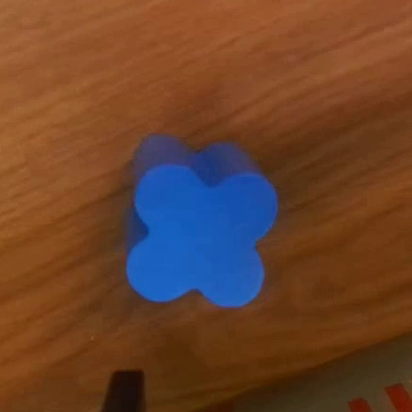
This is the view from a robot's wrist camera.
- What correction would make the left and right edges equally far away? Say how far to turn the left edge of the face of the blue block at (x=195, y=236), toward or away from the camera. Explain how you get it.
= Normal (right, down, forward): [0.05, 0.26, -0.96]
Result: turn it away from the camera by 2 deg
